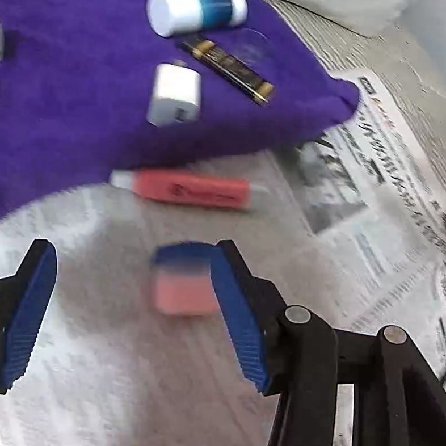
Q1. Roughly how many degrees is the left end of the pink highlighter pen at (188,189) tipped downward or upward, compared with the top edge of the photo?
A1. 8° upward

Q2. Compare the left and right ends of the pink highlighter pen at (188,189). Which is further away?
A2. the right end

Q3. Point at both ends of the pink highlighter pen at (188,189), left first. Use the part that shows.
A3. (109,178) and (267,199)

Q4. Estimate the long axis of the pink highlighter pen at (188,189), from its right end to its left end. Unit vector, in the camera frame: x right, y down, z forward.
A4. (-0.93, -0.11, -0.35)

